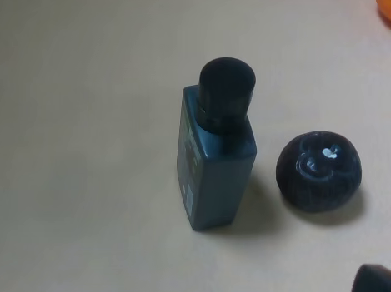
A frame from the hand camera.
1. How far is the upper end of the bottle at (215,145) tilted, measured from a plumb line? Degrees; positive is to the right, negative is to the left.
-6
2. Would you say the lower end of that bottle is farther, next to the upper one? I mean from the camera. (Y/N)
Y
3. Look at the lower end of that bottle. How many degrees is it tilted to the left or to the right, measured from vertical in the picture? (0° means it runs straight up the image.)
to the left by 4 degrees
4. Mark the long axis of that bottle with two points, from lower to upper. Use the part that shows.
(208,231) and (222,57)
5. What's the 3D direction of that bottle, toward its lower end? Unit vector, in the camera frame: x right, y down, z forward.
x=-0.03, y=0.76, z=0.65
